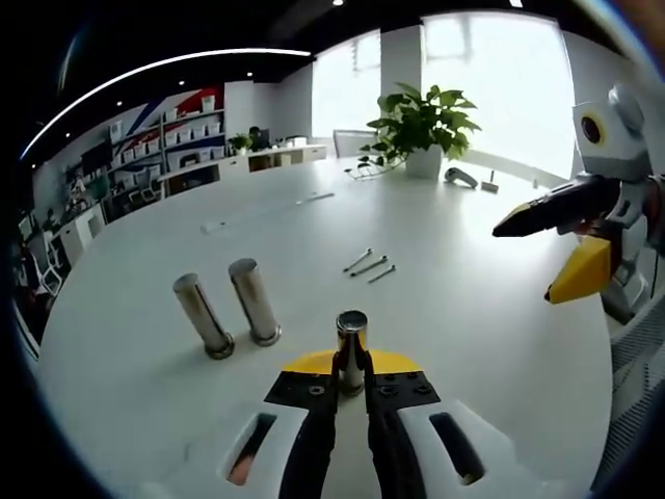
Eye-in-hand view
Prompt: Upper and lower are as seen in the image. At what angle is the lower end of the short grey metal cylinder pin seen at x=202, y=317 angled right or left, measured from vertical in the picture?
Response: right by 29°

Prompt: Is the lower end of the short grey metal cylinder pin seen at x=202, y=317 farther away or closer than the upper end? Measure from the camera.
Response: farther away

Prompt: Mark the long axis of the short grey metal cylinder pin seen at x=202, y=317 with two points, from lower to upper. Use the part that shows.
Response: x=227, y=357 and x=181, y=276

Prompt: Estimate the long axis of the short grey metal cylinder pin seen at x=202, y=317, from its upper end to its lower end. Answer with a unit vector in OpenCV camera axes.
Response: x=0.06, y=0.88, z=0.48

